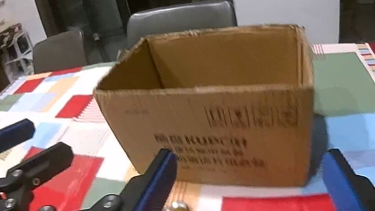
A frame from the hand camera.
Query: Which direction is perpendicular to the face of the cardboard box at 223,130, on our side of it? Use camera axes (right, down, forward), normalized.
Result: (-0.31, 0.64, -0.71)
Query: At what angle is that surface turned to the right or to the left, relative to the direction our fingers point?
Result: to the left by 7°
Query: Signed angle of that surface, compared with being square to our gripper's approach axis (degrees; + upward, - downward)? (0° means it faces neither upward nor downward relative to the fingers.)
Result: -20
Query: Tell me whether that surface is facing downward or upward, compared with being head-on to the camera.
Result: downward
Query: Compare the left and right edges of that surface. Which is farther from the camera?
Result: the left edge
